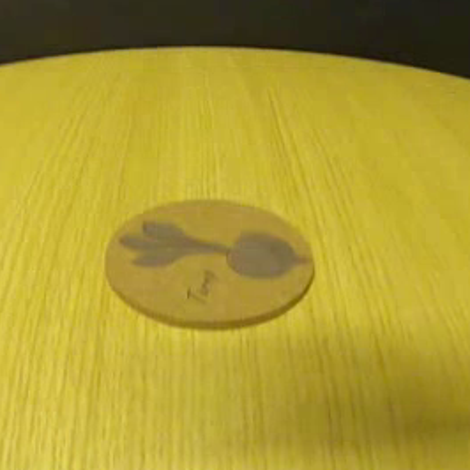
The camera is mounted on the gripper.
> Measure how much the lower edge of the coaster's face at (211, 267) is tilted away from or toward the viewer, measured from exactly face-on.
49° toward
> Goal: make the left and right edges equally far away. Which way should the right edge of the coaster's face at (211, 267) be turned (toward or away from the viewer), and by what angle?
turn it 5° toward the viewer
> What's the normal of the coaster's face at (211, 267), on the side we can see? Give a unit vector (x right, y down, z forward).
x=0.09, y=-0.79, z=-0.60
